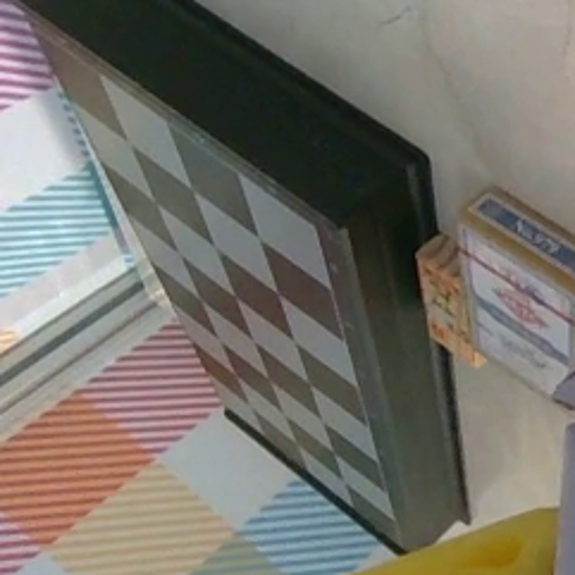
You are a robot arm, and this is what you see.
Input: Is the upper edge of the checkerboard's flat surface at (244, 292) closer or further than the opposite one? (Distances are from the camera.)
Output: closer
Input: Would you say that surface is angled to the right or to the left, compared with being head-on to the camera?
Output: left
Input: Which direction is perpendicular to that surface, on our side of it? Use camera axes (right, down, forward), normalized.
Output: [-0.74, 0.62, -0.28]
